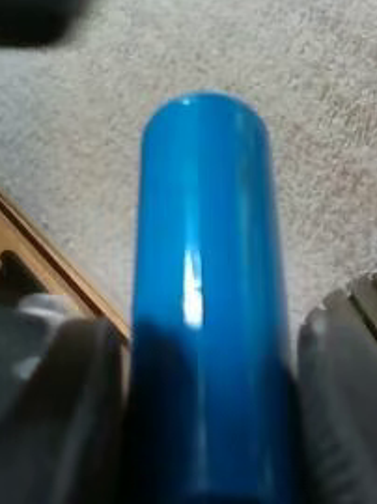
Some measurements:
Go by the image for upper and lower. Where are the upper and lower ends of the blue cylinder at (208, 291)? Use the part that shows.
(202, 94) and (215, 503)

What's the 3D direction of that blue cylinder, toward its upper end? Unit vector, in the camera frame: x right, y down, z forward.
x=-0.01, y=-0.70, z=0.72

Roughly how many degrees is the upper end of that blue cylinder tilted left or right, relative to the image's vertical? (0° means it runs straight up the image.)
left by 2 degrees

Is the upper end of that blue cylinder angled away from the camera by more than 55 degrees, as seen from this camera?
no

